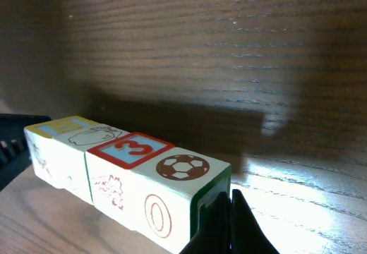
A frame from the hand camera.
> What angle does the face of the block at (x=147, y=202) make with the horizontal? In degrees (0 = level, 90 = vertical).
6 deg
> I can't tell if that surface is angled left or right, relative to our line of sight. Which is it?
left
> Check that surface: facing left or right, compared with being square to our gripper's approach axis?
left
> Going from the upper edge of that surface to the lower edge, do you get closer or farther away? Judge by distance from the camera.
farther away
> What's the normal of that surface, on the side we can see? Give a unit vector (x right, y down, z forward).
x=-0.61, y=0.24, z=-0.76
